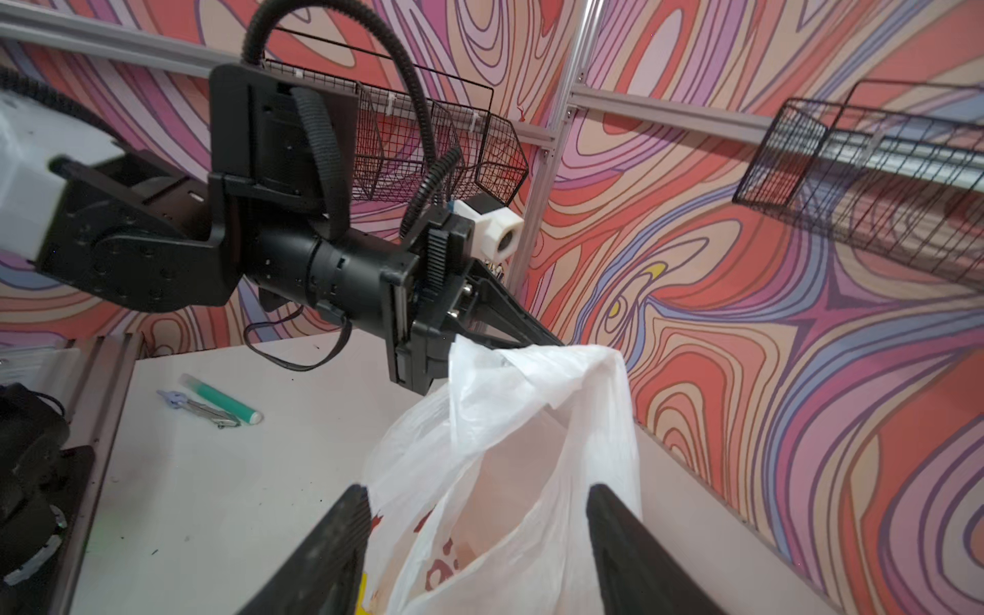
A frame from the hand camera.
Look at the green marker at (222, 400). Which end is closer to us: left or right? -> the right end
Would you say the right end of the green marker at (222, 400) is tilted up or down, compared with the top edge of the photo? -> down
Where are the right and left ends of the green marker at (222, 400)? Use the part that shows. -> (260, 422) and (180, 376)
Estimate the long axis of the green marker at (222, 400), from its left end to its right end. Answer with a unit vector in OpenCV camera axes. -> (0.92, 0.33, -0.20)
